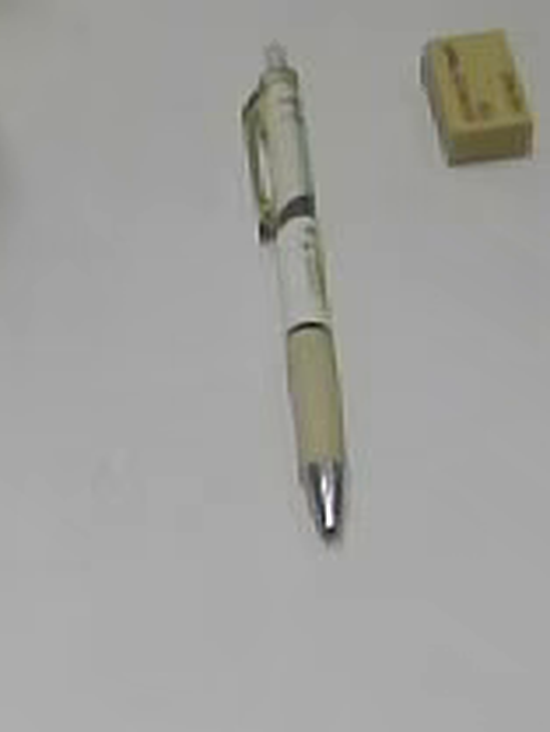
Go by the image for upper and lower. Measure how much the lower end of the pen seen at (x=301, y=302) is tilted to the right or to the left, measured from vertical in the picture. right by 9°
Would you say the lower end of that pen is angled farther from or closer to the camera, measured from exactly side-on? closer
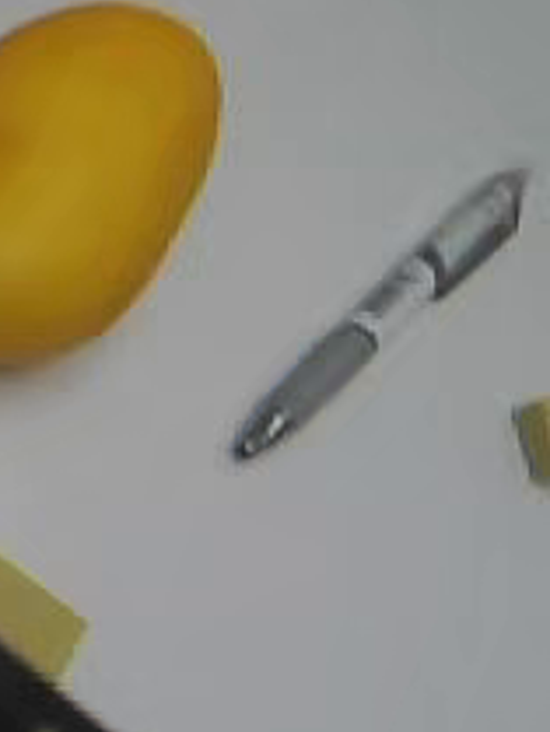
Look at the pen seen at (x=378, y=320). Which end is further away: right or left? right
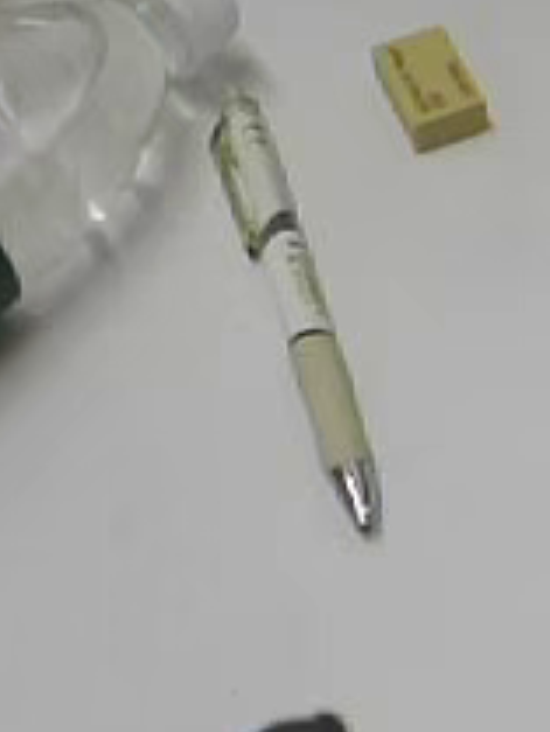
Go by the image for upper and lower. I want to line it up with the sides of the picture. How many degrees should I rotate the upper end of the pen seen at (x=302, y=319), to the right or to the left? turn it right by 19°
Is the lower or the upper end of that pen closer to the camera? lower
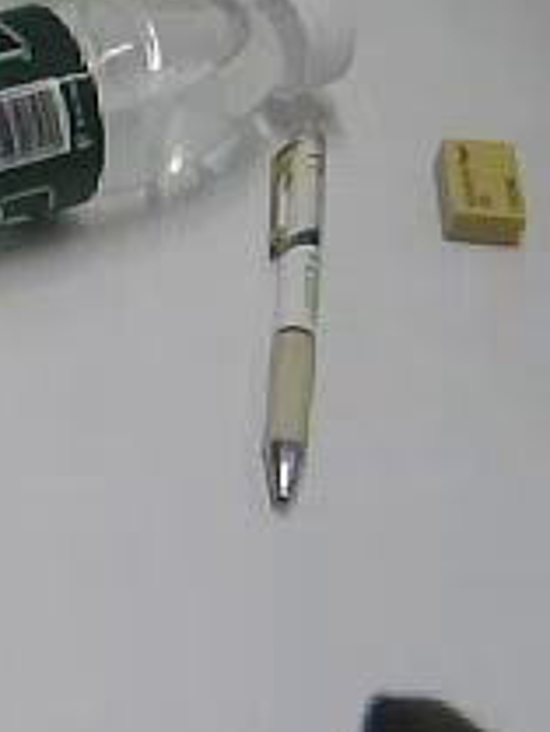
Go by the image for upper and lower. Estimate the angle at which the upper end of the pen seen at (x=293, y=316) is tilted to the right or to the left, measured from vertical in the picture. right by 2°
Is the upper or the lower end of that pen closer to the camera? lower
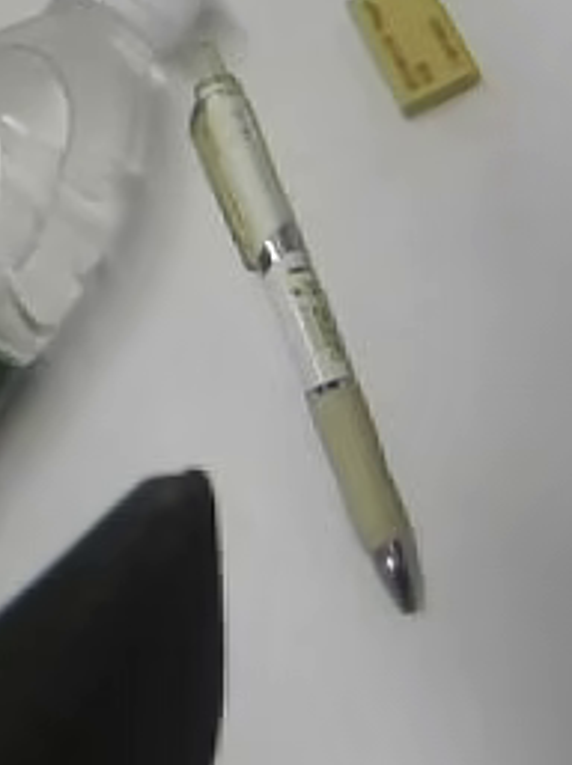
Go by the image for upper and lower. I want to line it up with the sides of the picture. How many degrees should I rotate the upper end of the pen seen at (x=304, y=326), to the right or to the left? turn it right by 22°
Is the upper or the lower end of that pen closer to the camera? lower
